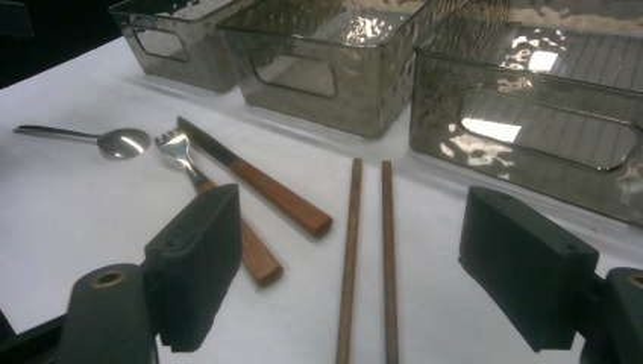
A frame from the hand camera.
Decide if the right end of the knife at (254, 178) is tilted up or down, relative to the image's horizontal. Down
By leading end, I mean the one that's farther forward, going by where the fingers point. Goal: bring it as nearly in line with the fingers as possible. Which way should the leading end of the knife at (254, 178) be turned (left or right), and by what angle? Turn it 46 degrees right
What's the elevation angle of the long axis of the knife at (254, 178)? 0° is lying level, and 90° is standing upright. 1 degree
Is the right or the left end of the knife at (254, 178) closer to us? Right
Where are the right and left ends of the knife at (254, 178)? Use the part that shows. (327, 231) and (175, 120)
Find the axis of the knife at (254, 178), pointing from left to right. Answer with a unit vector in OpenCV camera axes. [0.70, 0.43, -0.57]
